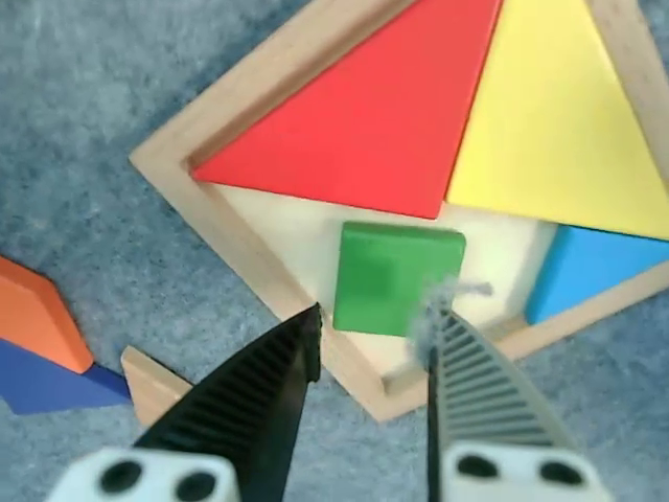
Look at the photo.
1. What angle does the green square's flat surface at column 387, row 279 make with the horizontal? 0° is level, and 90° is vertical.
2°.
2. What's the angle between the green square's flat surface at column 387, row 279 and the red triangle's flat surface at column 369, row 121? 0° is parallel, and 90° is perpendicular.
2°.
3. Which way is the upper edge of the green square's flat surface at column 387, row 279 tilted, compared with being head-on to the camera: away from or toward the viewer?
Toward.
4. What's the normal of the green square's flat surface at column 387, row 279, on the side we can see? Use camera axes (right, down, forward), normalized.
(-0.08, 0.45, -0.89)
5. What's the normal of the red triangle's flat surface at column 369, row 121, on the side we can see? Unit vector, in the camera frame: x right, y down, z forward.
(-0.06, 0.46, -0.88)
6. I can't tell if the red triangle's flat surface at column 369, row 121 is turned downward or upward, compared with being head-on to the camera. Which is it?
Down.
